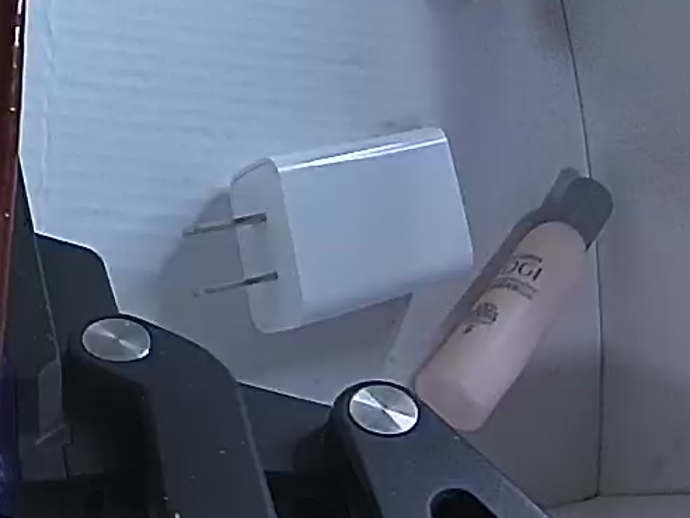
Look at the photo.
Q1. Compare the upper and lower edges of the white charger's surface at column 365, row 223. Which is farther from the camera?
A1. the upper edge

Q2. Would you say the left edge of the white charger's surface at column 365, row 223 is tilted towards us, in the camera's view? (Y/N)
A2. Y

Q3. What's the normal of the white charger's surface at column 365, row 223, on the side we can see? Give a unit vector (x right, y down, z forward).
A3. [0.50, -0.14, -0.86]

